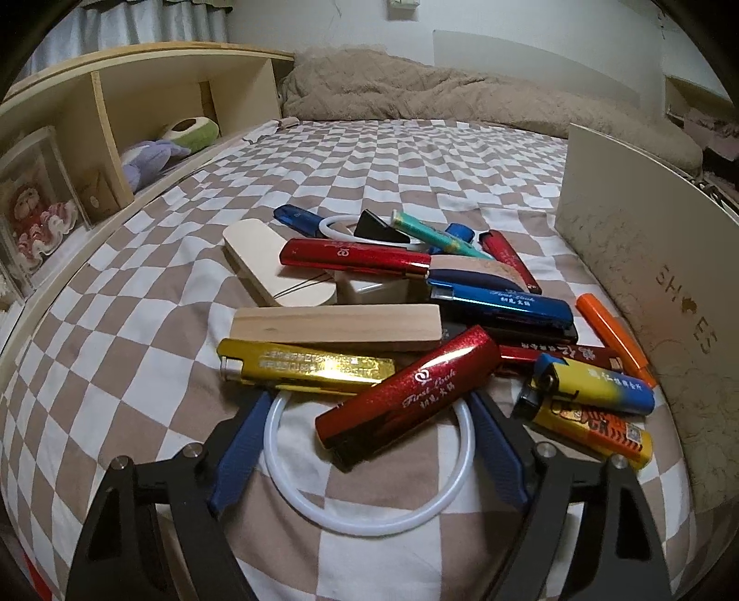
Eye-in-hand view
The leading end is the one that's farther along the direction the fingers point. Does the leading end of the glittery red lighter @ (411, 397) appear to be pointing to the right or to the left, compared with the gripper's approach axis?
right
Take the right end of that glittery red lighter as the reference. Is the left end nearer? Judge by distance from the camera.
yes
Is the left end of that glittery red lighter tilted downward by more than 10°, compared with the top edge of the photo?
yes
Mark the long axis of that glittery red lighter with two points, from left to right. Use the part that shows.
(325, 449) and (493, 338)
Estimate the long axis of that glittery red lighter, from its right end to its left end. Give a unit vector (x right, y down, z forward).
(-0.85, 0.48, -0.23)
